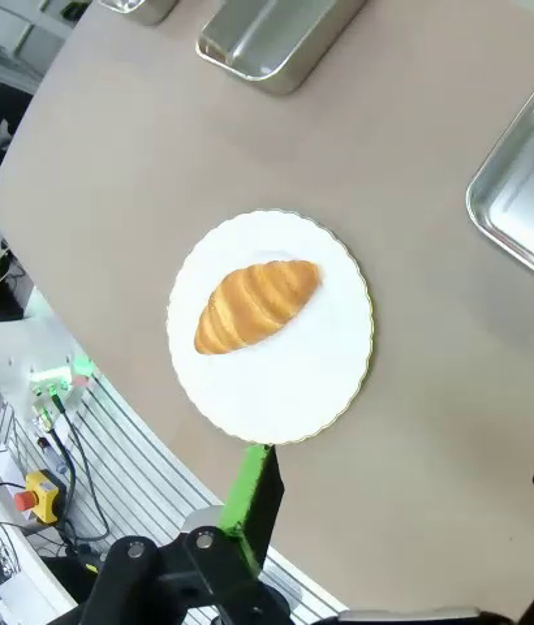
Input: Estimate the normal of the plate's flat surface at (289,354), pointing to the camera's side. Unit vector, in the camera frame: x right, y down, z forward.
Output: [-0.46, -0.02, -0.89]
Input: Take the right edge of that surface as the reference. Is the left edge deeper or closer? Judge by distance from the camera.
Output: deeper
